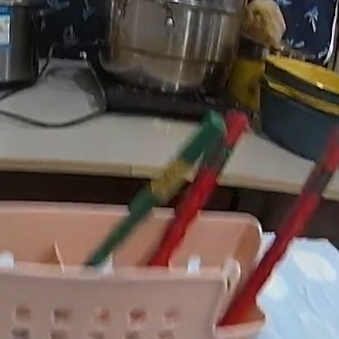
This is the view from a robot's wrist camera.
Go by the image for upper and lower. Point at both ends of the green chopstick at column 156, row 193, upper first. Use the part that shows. column 223, row 119 and column 87, row 267
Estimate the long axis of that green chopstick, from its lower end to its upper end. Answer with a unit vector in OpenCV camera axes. x=0.61, y=-0.67, z=-0.43
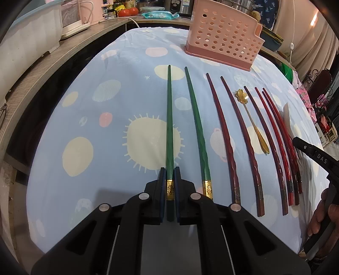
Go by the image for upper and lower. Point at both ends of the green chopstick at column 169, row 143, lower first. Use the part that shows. column 170, row 221 and column 169, row 65
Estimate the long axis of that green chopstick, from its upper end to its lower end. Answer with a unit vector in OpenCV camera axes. x=0.00, y=0.86, z=-0.51
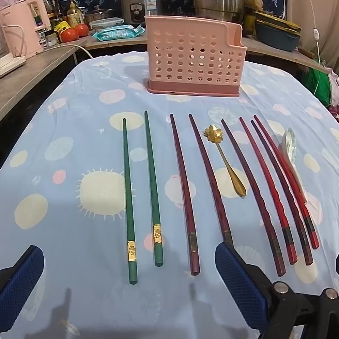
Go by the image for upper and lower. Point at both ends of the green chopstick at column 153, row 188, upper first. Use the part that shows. column 145, row 111 and column 159, row 266
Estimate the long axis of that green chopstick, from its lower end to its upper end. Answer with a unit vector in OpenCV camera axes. x=-0.12, y=-0.73, z=0.67
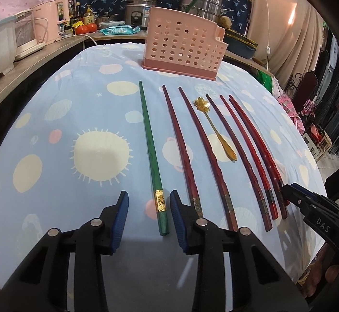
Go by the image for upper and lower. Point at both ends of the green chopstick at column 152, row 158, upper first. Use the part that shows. column 140, row 80 and column 164, row 236
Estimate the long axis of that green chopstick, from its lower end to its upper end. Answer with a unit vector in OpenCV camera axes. x=-0.19, y=-0.82, z=0.54
